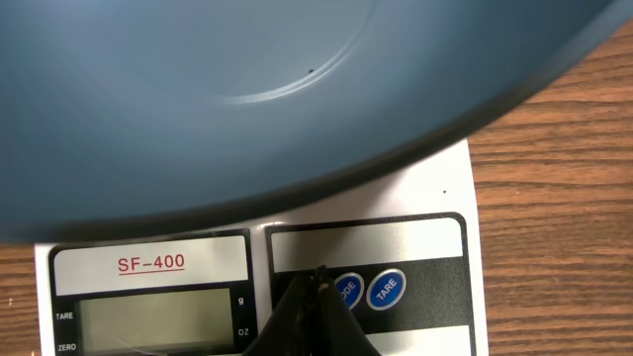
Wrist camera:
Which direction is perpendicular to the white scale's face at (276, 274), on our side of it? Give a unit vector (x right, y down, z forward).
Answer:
[0.01, -0.05, -1.00]
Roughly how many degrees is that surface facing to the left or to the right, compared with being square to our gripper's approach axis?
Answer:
1 degree right.
